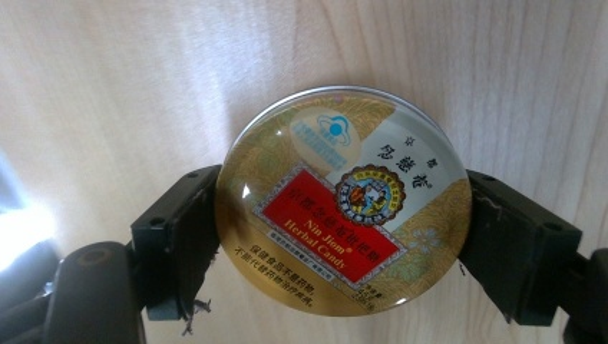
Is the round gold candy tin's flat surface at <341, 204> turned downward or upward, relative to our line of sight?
Down.
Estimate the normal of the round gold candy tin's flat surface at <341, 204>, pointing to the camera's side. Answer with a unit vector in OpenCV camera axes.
(-0.07, 0.34, -0.94)
